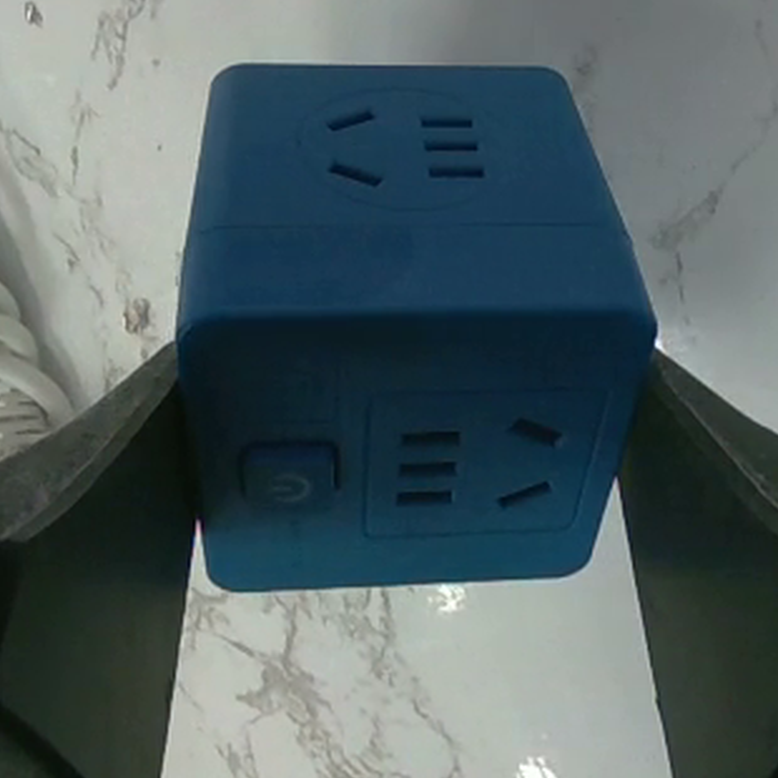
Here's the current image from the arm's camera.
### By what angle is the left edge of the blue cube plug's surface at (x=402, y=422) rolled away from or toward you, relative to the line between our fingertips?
toward by 7°

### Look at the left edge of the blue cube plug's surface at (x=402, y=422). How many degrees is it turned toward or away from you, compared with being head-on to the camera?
toward by 9°

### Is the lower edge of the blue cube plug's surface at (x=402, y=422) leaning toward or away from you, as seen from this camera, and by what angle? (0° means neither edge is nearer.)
away by 46°

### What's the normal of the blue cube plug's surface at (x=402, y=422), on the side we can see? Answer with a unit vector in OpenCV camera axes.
x=0.09, y=0.69, z=-0.71

